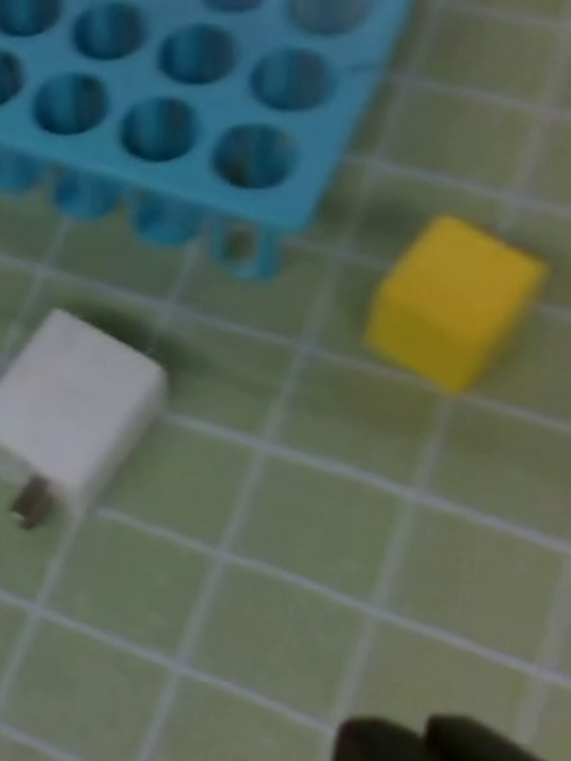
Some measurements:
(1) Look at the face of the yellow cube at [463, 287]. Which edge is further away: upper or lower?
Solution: upper
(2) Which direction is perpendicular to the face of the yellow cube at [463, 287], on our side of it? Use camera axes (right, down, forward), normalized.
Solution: [0.09, -0.46, -0.88]
